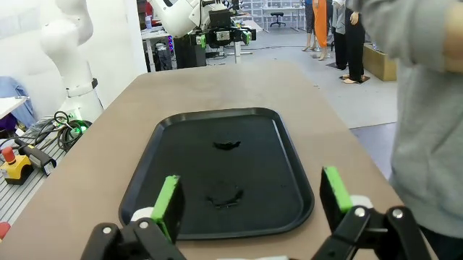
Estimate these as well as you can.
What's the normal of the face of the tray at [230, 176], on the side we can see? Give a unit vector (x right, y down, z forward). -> (-0.08, -0.86, -0.50)
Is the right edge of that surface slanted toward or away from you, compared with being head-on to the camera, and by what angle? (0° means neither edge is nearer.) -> toward by 7°
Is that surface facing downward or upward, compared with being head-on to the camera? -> up
